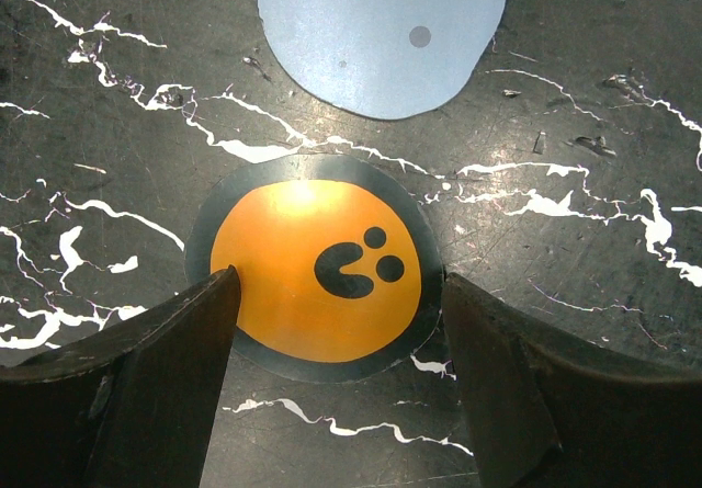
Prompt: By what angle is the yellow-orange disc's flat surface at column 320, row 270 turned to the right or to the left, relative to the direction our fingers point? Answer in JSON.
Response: {"direction": "left", "degrees": 2}

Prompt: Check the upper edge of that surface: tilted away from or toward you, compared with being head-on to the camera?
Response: toward

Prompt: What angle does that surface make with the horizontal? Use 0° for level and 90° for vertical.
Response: 1°

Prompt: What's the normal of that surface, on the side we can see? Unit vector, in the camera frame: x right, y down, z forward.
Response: [-0.01, 0.18, -0.98]

